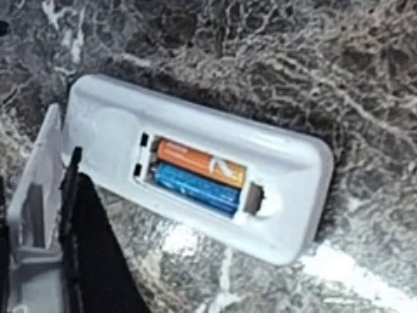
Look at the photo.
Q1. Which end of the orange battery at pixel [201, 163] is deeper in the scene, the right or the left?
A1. left

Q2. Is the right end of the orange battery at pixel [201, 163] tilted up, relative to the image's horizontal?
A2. no

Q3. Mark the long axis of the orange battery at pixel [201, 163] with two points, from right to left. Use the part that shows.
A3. [245, 178] and [157, 147]

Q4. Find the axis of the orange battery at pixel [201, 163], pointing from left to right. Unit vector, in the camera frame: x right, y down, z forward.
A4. (0.81, 0.29, -0.51)

